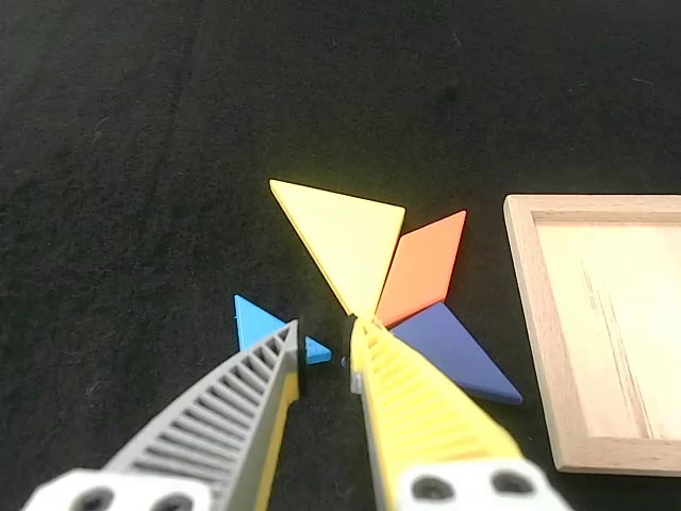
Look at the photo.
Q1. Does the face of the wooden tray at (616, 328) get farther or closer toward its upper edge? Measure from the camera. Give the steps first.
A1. Normal (right, down, forward): x=0.00, y=-0.54, z=-0.84
Result: farther

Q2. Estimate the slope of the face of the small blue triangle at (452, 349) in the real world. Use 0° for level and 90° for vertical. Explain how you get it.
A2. Normal (right, down, forward): x=0.04, y=-0.56, z=-0.82
Up: x=-0.02, y=-0.55, z=-0.84
Result: 3°

